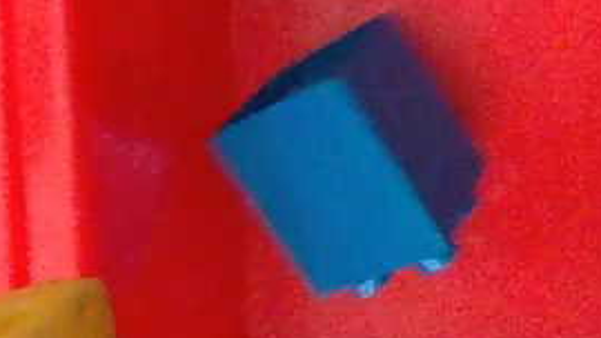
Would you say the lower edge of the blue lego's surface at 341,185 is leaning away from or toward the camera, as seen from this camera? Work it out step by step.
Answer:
Normal (right, down, forward): x=-0.39, y=0.37, z=-0.84
Result: away
